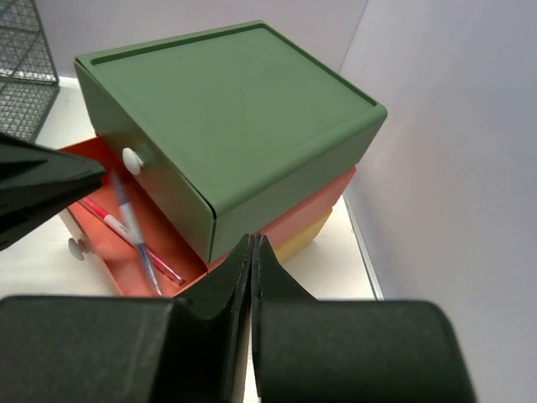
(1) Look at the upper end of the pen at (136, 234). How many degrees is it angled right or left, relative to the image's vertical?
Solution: left by 21 deg
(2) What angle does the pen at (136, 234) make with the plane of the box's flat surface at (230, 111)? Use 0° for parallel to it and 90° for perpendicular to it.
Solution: 3 deg
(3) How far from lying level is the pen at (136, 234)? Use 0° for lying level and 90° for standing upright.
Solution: 2 deg
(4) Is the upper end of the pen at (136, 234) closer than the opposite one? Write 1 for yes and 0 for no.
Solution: 0
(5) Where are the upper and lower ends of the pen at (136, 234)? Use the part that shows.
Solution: (112, 172) and (159, 296)
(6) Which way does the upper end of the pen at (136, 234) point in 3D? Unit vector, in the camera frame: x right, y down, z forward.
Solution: (-0.48, -0.76, 0.43)
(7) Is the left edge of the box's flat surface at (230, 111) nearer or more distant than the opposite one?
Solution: nearer
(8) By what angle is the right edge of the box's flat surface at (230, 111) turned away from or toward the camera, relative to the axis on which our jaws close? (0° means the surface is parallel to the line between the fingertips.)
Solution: away by 11 deg
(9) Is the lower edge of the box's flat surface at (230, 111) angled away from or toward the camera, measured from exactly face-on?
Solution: toward
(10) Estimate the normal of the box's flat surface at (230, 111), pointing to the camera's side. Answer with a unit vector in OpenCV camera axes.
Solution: (0.20, -0.62, -0.76)
